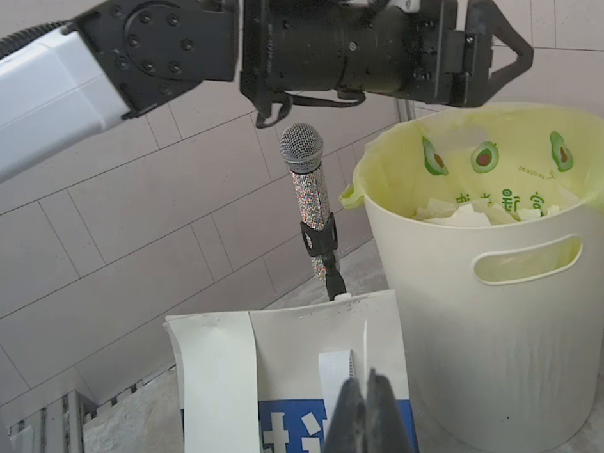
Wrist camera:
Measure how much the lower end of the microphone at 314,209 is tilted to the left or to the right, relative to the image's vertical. 12° right
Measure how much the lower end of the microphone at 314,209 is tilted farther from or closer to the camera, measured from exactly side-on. 39° farther
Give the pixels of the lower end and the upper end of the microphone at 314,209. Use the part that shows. 333,298 and 296,123
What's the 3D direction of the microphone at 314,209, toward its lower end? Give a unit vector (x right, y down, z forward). [0.20, 0.76, 0.62]
